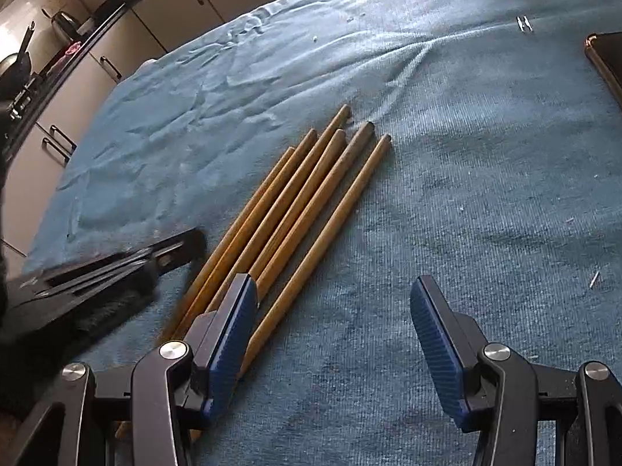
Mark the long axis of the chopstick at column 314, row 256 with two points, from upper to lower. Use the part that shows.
column 390, row 136 and column 236, row 373
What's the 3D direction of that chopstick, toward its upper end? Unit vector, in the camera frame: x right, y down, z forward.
(0.54, -0.82, 0.19)
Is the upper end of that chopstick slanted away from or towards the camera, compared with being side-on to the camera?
Away.
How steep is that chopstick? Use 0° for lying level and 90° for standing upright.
0°.
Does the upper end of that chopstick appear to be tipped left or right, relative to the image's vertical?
Right.
